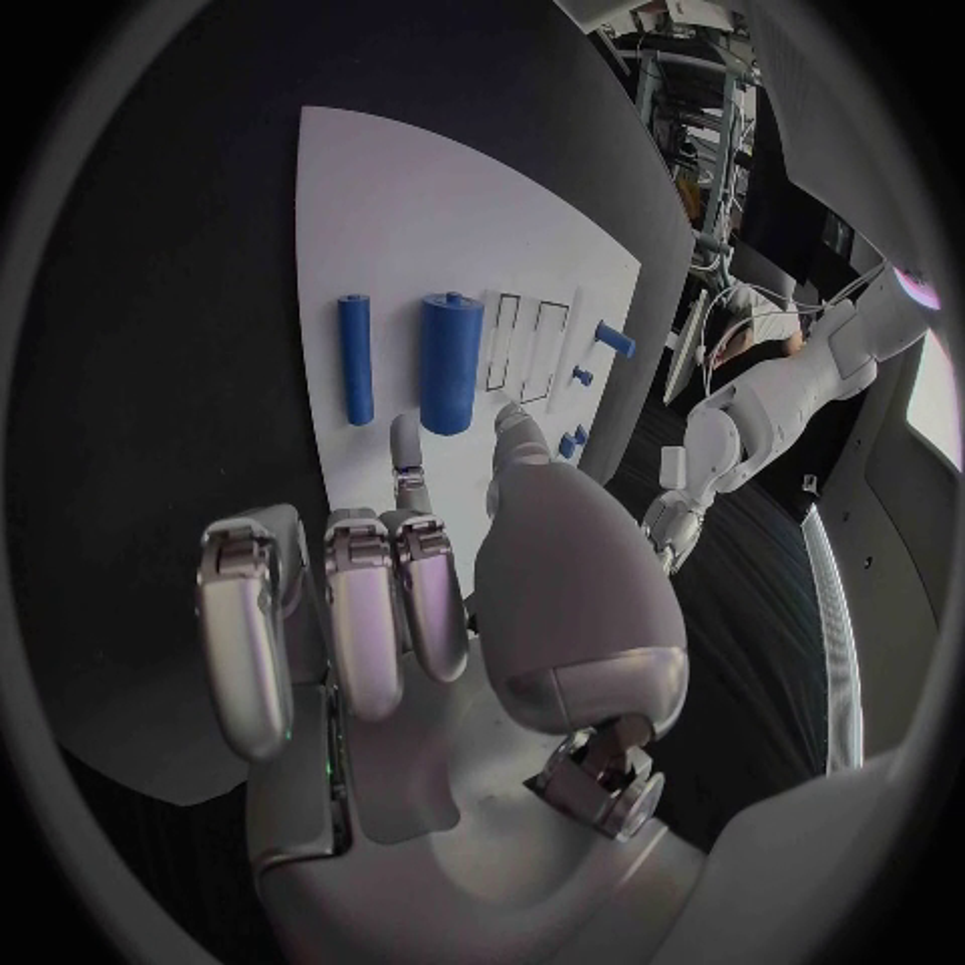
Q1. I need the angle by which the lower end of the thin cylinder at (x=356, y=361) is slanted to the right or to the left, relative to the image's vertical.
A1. To the right by 4°

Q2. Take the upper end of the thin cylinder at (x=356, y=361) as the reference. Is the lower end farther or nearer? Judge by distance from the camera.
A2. Farther

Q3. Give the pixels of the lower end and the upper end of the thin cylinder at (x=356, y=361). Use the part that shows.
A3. (x=362, y=425) and (x=352, y=295)

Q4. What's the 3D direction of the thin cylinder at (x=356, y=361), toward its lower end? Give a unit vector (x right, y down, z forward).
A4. [-0.16, 0.71, 0.69]

